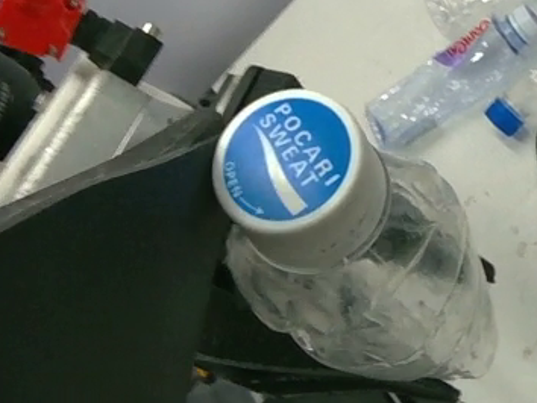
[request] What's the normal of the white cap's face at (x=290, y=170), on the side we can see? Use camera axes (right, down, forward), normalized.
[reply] (-0.30, -0.20, -0.93)
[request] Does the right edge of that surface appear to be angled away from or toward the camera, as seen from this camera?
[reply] toward the camera
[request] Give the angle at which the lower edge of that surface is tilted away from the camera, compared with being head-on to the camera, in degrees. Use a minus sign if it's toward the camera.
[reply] -15
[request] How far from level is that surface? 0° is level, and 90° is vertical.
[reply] 24°
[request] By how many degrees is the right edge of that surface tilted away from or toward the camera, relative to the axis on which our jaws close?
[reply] toward the camera by 8°
